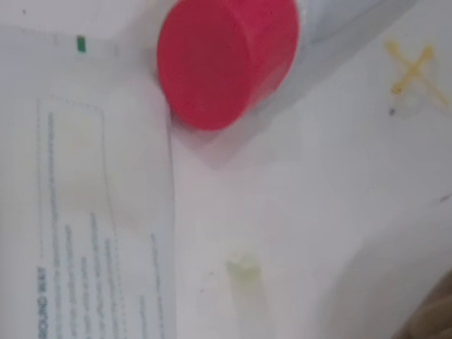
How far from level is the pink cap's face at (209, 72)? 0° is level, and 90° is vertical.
69°
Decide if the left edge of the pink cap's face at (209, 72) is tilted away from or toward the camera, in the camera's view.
away
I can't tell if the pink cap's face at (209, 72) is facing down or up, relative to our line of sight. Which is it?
down
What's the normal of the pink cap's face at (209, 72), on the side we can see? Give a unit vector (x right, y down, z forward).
[-0.33, 0.29, -0.90]
